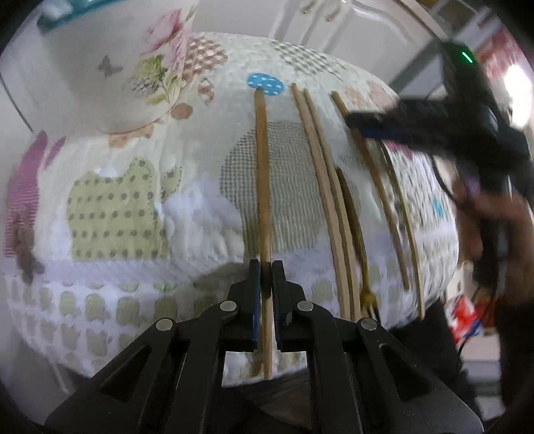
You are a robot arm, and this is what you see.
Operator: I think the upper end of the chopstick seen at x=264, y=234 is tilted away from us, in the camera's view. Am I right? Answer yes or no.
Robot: yes
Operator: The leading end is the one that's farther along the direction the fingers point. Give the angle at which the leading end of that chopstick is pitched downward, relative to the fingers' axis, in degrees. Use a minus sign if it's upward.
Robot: -55
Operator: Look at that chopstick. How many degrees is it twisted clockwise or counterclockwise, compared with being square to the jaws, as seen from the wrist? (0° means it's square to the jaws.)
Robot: 2° counterclockwise
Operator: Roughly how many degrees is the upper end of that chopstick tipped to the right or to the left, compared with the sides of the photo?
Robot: 2° to the left
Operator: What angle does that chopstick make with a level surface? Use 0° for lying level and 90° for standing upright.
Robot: 2°
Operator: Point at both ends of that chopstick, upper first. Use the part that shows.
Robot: x=261, y=88 and x=268, y=379
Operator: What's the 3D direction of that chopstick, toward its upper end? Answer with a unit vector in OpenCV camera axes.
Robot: x=-0.03, y=-0.94, z=0.34
